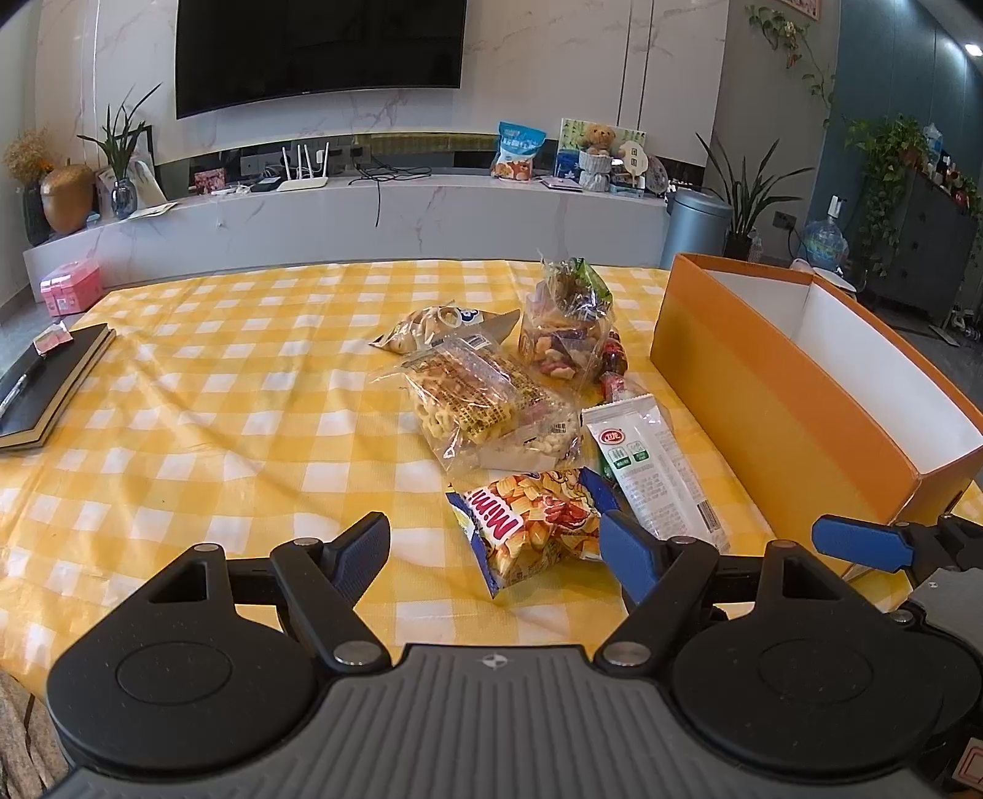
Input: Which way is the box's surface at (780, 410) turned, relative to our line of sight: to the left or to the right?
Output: left
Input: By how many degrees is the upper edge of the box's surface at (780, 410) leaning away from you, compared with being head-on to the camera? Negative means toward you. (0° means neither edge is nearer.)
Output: -6
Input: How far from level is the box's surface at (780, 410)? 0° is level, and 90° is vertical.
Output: 90 deg
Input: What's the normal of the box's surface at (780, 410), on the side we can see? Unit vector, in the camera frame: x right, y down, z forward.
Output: [-0.98, 0.07, -0.19]
